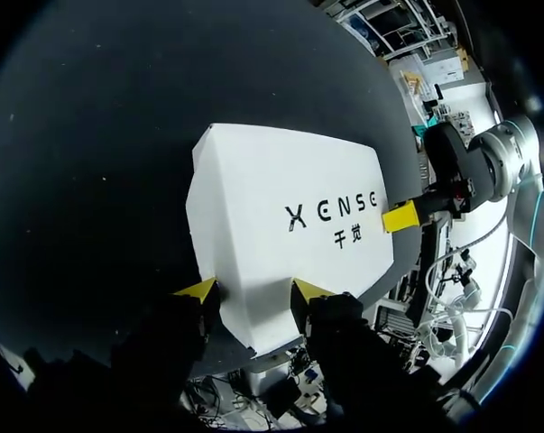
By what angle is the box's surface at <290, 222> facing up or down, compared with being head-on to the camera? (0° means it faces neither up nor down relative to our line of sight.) 2° up
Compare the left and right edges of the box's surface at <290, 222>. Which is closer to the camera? left
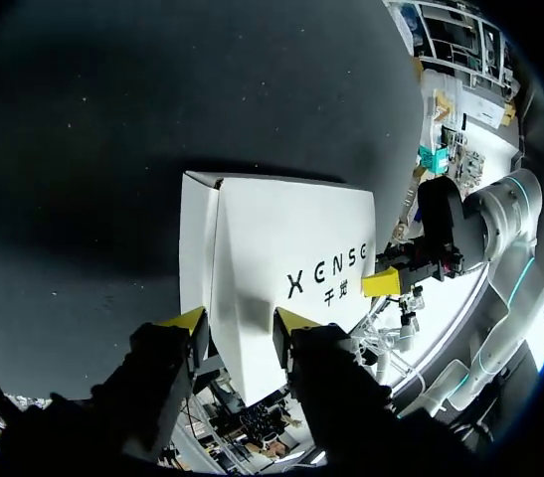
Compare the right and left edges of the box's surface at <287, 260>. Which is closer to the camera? left
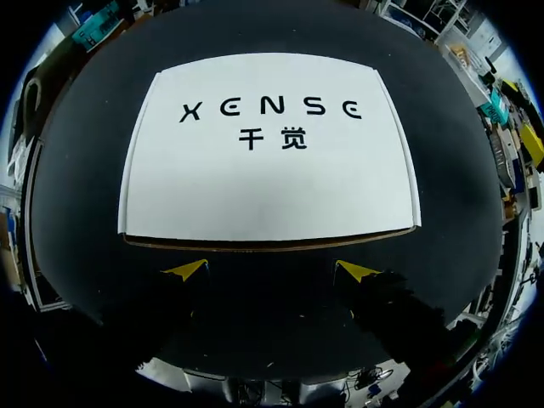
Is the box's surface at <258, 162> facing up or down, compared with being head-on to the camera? up
